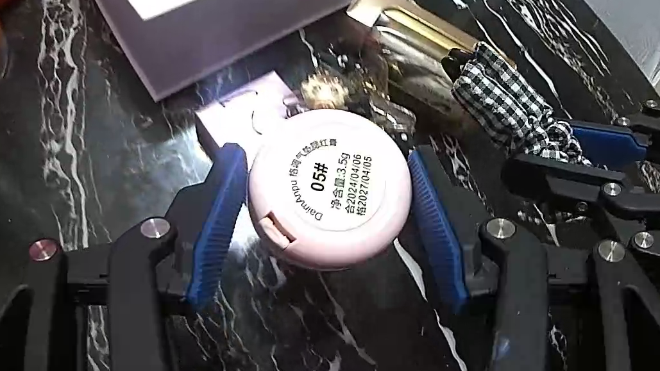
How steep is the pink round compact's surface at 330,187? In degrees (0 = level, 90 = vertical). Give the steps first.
Normal (right, down, forward): (0.19, -0.28, -0.94)
Up: (0.23, -0.36, -0.90)
Result: 6°

